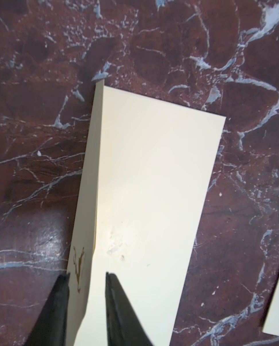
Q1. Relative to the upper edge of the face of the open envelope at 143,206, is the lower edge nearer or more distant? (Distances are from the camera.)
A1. more distant

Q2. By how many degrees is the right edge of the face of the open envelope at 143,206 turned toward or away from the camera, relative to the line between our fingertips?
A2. 13° away from the camera

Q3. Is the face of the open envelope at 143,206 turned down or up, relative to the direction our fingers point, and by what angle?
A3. 17° up

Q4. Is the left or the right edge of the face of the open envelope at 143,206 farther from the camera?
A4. the right edge

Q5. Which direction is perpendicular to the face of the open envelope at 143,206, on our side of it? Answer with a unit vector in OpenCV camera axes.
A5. x=0.47, y=0.17, z=-0.87

